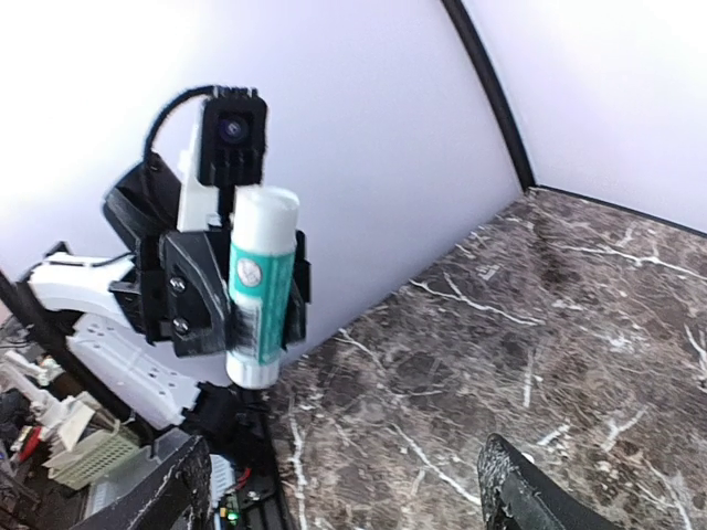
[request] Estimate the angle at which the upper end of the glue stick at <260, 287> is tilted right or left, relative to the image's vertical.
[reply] 3 degrees right
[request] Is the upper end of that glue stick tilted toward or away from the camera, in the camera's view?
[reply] toward
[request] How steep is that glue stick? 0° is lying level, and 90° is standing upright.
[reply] 53 degrees
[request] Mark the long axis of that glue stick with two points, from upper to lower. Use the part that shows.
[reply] <266, 186> and <257, 388>
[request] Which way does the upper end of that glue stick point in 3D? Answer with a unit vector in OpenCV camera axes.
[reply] (0.15, -0.91, -0.39)
